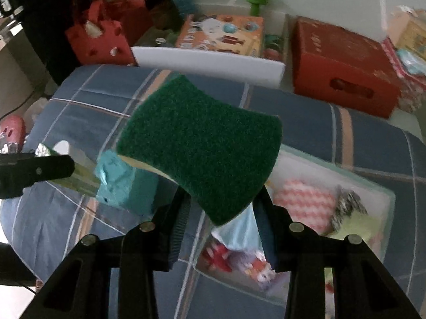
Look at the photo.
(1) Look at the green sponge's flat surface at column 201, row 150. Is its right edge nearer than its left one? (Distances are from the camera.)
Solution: Yes.
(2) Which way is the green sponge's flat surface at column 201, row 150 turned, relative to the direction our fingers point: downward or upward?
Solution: Upward.
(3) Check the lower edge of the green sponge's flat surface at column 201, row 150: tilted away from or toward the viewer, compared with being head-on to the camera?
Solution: Toward the viewer.
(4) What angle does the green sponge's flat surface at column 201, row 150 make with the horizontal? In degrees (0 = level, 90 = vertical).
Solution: 6 degrees.
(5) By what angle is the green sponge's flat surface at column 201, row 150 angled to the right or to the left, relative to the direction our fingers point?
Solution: To the left by 7 degrees.
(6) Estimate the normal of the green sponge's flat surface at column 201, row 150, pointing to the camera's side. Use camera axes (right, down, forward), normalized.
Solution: [-0.12, -0.33, -0.93]
